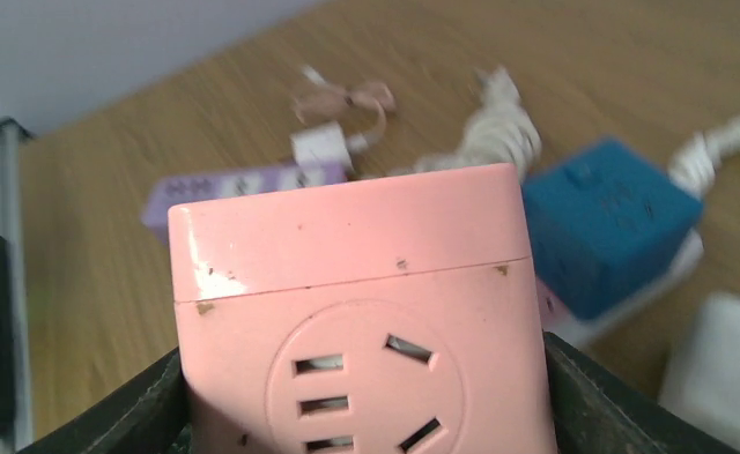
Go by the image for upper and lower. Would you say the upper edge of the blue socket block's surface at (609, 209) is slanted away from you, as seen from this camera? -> Yes
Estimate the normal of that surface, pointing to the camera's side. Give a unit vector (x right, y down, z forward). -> (-0.21, -0.58, -0.78)
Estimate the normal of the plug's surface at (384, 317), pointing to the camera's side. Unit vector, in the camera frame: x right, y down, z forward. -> (0.02, -0.01, -1.00)
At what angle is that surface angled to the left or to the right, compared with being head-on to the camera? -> To the right by 3°
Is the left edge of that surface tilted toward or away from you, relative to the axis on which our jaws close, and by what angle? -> Toward me by 2°
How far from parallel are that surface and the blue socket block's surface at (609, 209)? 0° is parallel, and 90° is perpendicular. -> 38°
